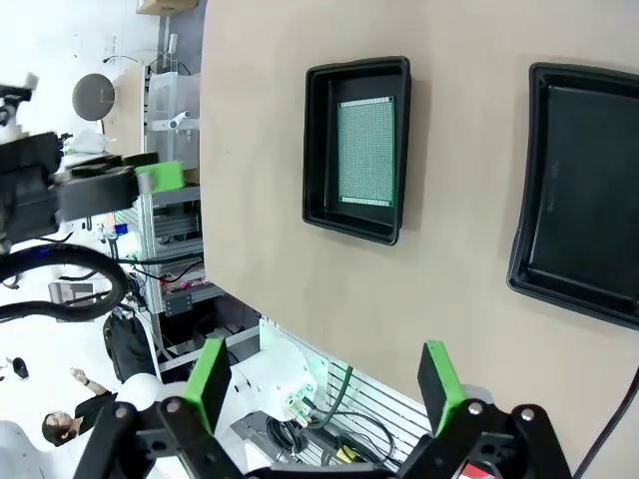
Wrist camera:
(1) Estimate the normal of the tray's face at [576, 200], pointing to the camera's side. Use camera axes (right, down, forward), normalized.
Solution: x=-0.70, y=0.17, z=-0.69
